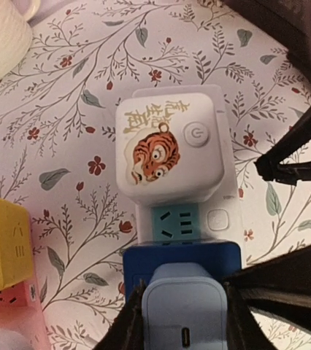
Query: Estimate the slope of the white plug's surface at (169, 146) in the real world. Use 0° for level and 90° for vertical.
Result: 1°.
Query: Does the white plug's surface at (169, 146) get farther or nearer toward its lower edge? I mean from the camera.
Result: Nearer.
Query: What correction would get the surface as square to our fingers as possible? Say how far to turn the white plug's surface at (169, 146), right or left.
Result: Turn it left by 4°.
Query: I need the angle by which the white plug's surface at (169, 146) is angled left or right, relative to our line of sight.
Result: 0°.
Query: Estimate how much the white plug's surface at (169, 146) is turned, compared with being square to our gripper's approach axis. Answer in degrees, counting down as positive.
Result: -38
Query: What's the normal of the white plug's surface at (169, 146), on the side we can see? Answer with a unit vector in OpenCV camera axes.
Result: x=-0.06, y=-0.21, z=-0.98
